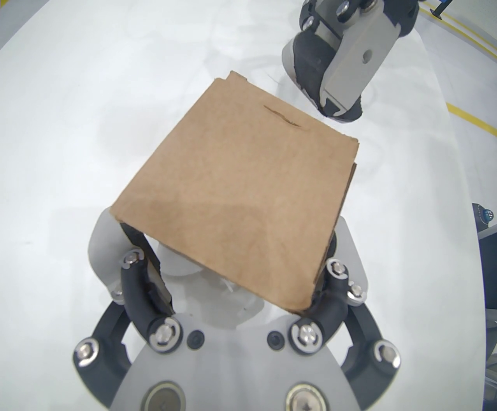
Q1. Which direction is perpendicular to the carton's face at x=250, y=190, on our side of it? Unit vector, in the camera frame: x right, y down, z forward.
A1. [0.19, -0.33, -0.92]

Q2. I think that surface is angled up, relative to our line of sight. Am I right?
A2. yep

